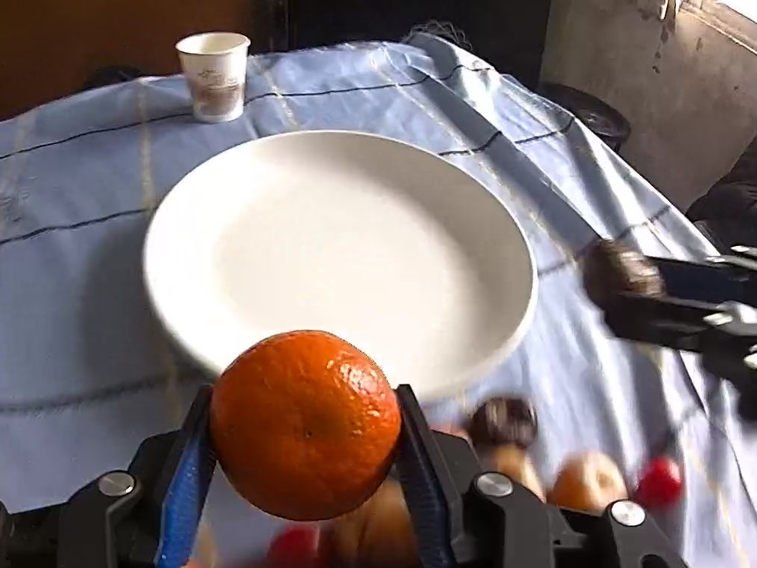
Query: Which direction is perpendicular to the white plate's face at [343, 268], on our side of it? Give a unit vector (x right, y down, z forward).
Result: (0.15, -0.67, -0.72)
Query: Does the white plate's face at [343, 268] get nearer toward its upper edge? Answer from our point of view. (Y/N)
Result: N
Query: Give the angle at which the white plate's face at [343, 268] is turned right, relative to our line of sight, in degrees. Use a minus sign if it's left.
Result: 8
